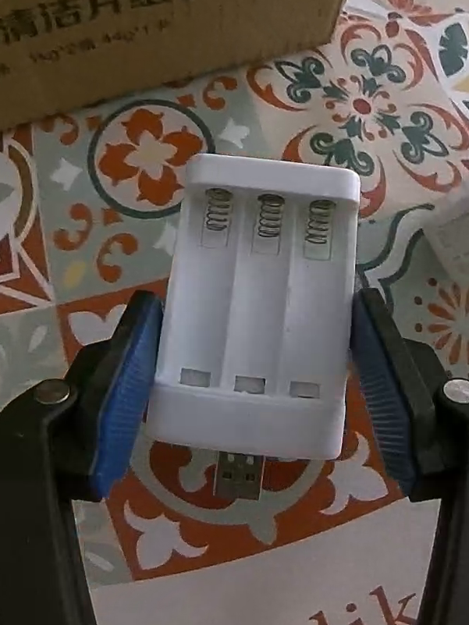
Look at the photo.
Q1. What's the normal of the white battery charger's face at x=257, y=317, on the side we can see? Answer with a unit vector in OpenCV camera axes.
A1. [-0.05, -0.15, -0.99]

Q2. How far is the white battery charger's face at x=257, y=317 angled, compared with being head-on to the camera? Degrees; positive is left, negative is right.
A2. 0

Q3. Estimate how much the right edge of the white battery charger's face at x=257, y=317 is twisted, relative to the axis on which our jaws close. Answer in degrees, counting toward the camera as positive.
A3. 1

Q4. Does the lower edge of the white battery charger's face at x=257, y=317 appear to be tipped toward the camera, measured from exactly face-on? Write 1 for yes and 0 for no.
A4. 1

